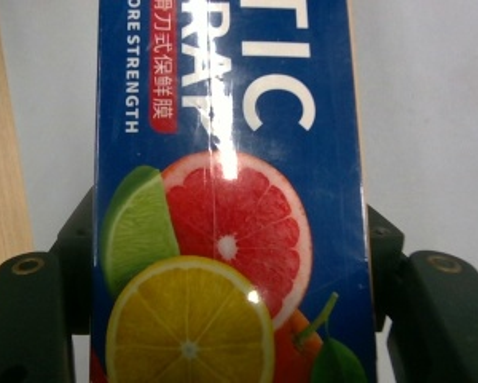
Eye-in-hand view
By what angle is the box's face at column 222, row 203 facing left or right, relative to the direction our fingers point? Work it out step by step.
Normal (right, down, forward): x=0.14, y=-0.15, z=-0.98
Fingers: x=-0.12, y=-0.31, z=0.94
Result: 0°
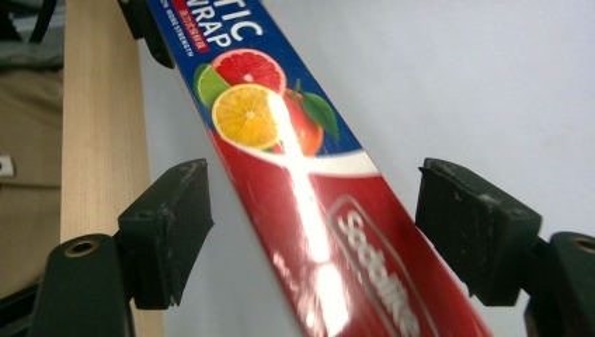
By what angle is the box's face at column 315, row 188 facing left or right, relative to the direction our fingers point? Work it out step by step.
Normal (right, down, forward): x=0.09, y=-0.37, z=-0.92
Fingers: x=-0.01, y=-0.31, z=0.95
Result: 6° right
